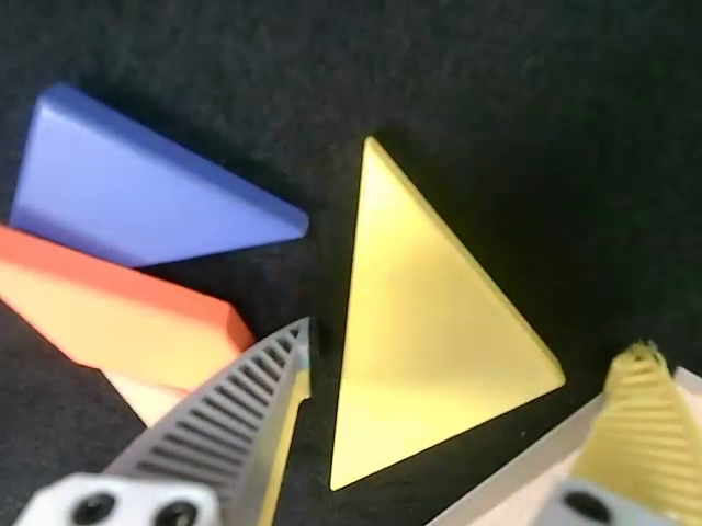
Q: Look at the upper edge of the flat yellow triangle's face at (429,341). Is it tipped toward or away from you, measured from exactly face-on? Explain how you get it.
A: Normal (right, down, forward): (-0.08, 0.57, -0.82)
Result: Toward me.
